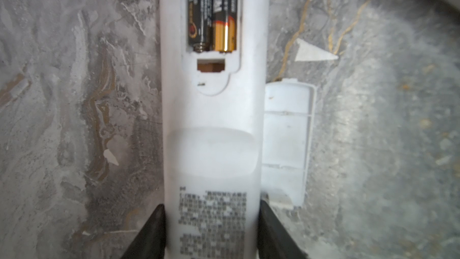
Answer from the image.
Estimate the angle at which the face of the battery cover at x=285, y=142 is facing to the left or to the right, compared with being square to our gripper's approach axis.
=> To the left by 13°
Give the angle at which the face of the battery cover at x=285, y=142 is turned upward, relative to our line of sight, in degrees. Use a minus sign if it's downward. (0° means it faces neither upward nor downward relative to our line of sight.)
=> -16
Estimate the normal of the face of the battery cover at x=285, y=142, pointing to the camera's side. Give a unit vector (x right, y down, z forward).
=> [-0.10, 0.21, -0.97]
